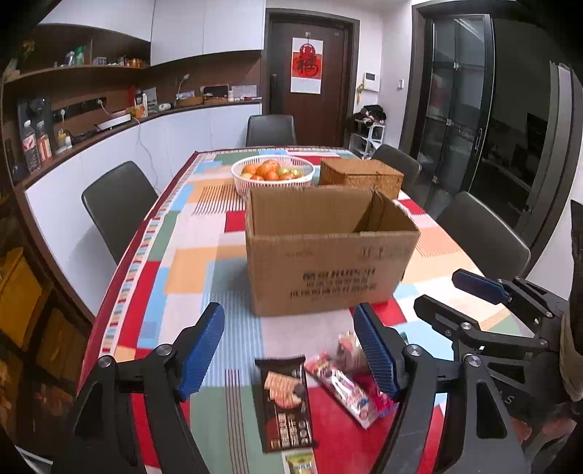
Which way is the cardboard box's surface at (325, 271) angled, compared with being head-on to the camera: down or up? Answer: Down.
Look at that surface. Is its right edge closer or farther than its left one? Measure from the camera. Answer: Farther.
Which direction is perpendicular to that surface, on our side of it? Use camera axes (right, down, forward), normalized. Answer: (0.12, 0.59, -0.80)
